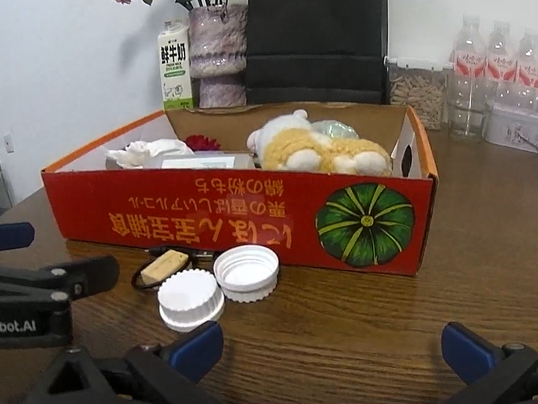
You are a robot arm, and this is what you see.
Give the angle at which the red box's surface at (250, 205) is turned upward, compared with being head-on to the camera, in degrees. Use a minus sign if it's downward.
-31
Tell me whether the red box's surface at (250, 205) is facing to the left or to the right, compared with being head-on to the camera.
Left
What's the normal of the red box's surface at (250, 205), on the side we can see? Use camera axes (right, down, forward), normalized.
(-0.29, 0.47, -0.83)
